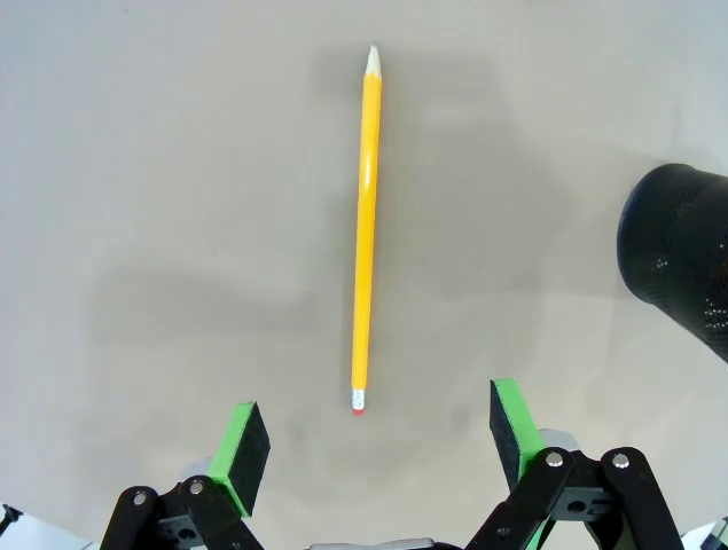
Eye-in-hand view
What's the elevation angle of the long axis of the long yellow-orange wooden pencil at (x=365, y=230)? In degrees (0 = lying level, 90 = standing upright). 0°
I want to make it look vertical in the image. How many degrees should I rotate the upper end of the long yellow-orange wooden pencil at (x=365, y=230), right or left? turn it left by 2°
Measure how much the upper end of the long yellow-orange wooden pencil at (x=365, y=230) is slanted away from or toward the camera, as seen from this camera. toward by 15°
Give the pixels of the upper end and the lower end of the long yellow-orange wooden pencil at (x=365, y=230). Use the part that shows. (x=373, y=46) and (x=358, y=415)
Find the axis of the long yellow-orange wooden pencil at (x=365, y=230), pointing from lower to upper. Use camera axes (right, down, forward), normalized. x=0.04, y=-0.95, z=-0.32
